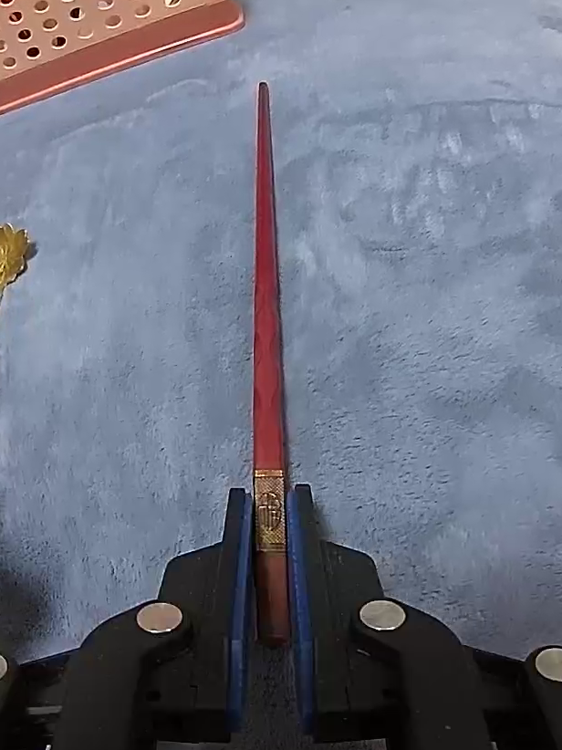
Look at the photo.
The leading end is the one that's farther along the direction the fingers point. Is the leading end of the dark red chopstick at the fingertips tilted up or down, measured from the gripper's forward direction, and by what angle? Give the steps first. Ends: upper 262,82; lower 272,645
Axis, lower to upper (right, down, forward): x=-0.03, y=-0.81, z=0.59
Fingers: x=-0.02, y=-0.27, z=0.96
Result: 38° up
